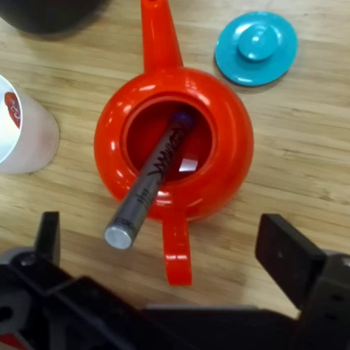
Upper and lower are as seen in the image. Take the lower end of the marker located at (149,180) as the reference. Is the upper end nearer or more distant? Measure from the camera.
more distant

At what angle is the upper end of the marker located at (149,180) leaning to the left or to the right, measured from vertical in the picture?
28° right

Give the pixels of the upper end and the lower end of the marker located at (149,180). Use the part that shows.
(186,111) and (114,247)

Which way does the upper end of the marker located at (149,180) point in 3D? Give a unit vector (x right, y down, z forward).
x=0.24, y=-0.55, z=0.80

